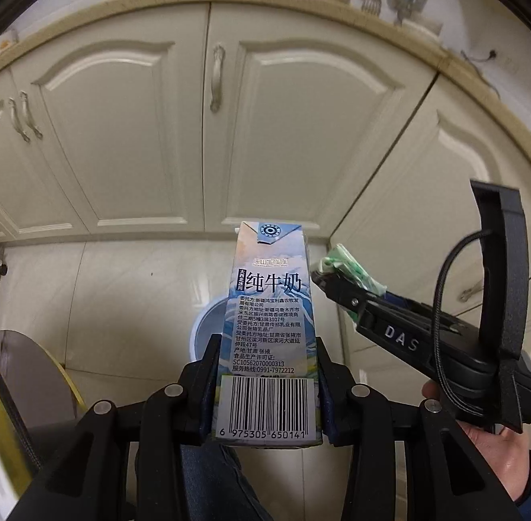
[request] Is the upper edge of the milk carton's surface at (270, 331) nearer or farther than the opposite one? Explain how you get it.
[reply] Normal (right, down, forward): [0.05, -0.72, -0.70]
Result: Farther.
